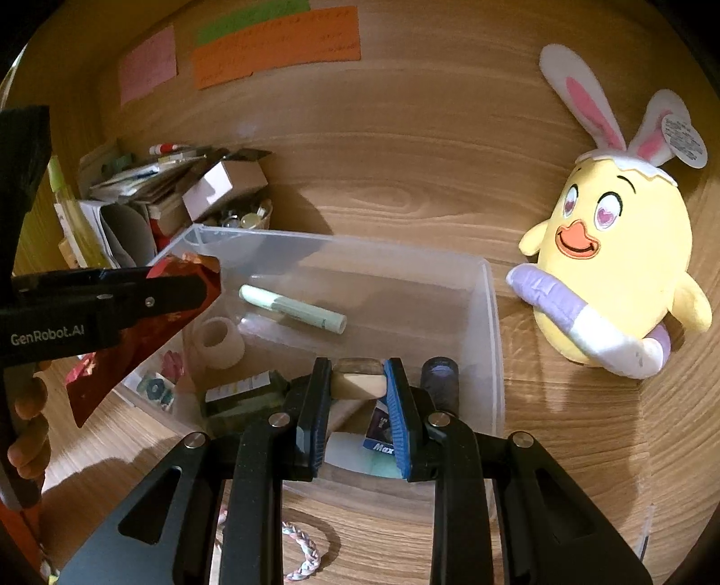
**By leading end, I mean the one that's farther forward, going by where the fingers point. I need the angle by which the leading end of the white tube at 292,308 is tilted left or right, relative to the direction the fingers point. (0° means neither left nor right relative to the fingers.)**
69 deg left

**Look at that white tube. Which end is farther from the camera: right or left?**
Left

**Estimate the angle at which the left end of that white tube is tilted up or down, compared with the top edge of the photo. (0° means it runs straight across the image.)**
19 deg up

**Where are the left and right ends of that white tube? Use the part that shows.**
239,289 and 345,325

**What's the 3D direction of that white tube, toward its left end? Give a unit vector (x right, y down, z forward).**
(-0.92, -0.26, 0.29)

